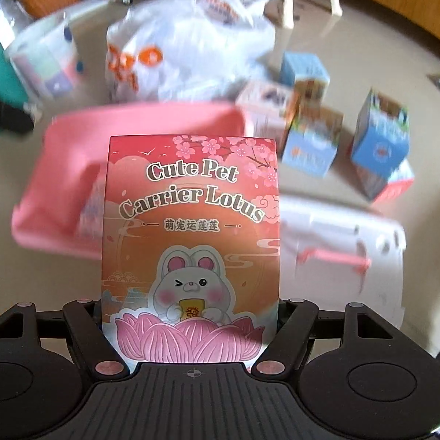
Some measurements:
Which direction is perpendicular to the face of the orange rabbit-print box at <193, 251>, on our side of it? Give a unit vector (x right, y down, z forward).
x=0.11, y=-0.17, z=-0.98
